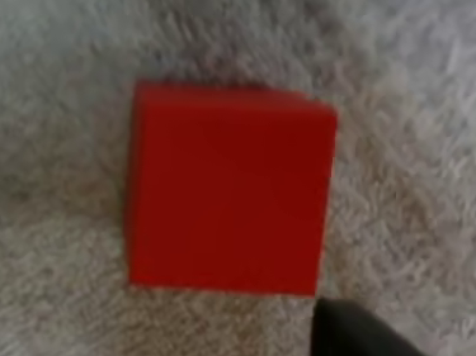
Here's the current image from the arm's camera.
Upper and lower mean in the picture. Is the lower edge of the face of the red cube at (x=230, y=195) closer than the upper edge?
no
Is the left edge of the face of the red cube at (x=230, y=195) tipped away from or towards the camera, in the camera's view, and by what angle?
towards by 8°
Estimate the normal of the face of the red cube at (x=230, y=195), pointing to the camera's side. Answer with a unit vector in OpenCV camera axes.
[0.15, 0.24, -0.96]
